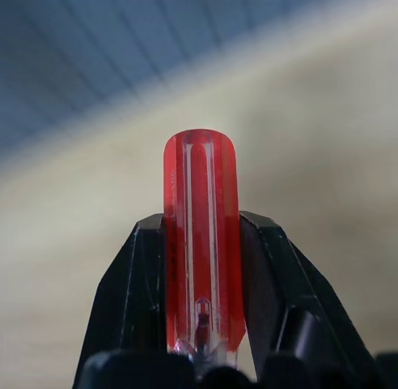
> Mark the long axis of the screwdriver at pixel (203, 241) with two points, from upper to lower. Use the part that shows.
(200, 129) and (206, 364)
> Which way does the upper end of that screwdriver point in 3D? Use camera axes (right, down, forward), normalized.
(-0.03, -0.96, 0.26)
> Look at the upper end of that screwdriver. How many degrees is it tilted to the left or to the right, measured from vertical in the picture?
2 degrees to the left
